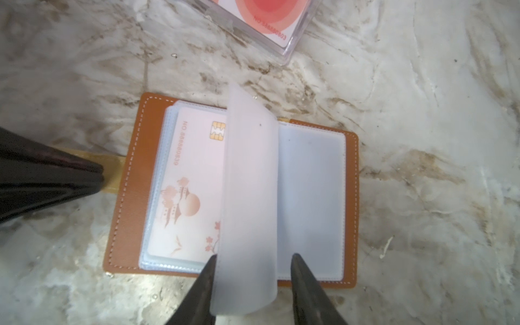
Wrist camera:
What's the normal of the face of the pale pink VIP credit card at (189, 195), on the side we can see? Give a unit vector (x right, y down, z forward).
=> x=0.11, y=-0.20, z=-0.97
